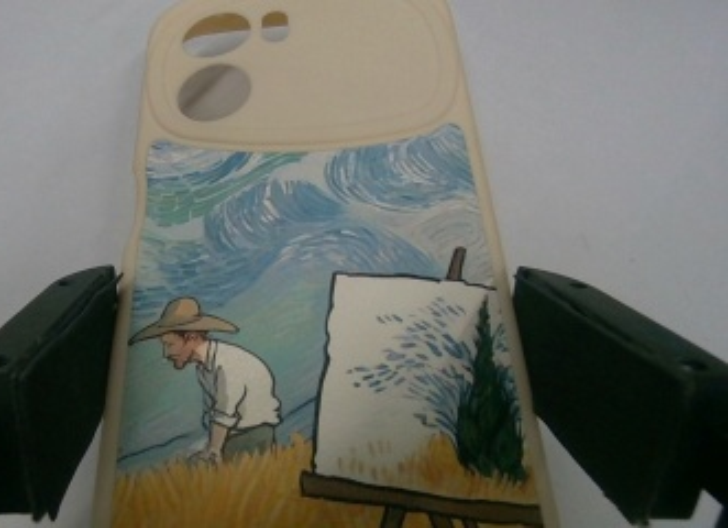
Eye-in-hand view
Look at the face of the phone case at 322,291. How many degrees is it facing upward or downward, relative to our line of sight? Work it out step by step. Normal (right, down, forward): (0.13, -0.40, -0.91)
Result: 20° up
